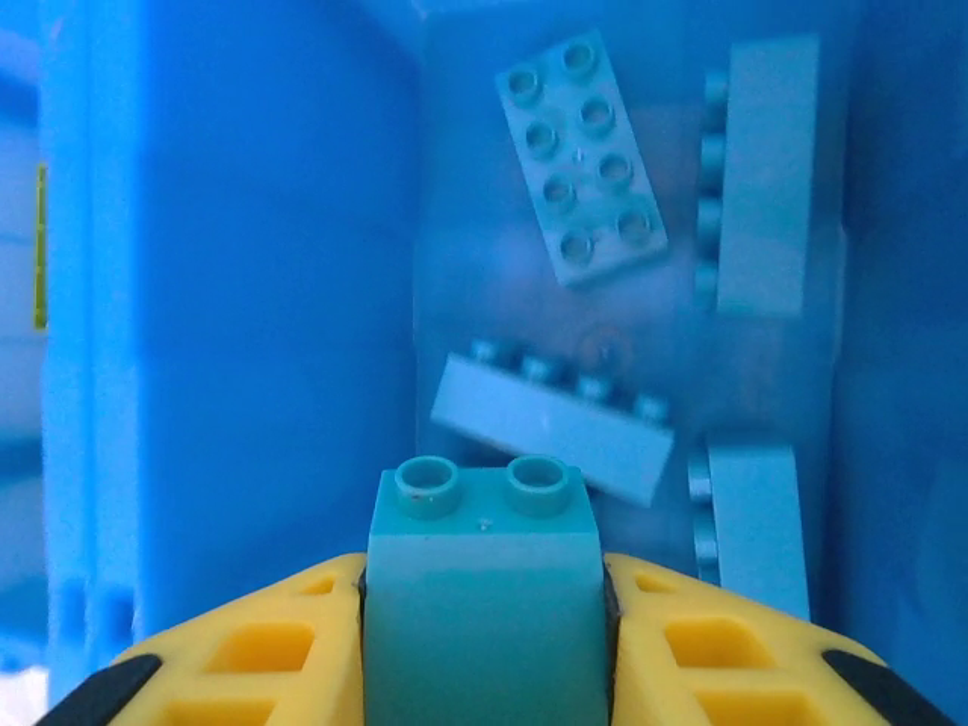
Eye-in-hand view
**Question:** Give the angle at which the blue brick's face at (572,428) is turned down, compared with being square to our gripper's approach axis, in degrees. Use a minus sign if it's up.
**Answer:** -25

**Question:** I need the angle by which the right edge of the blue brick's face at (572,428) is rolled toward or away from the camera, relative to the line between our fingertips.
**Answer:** 16 degrees toward the camera

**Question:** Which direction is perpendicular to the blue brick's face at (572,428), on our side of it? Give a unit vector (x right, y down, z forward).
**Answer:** (-0.27, 0.01, -0.96)

